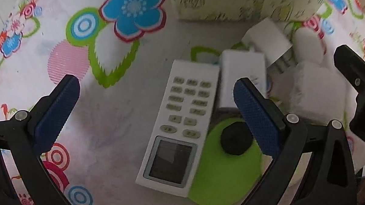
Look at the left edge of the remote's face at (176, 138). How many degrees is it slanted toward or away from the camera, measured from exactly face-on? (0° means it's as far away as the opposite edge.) 2° away from the camera
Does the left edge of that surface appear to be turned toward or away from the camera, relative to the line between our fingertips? Away from the camera
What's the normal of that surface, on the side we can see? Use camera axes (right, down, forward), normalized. x=0.00, y=-0.22, z=-0.98
